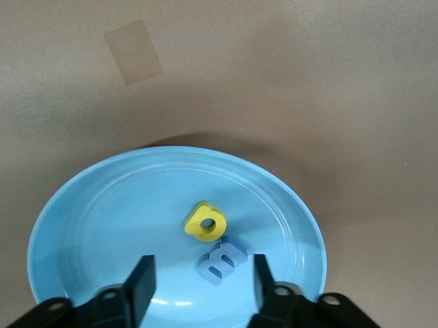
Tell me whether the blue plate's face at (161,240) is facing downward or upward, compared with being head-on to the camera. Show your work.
Normal (right, down, forward): [0.03, 0.36, -0.93]
Result: Downward.
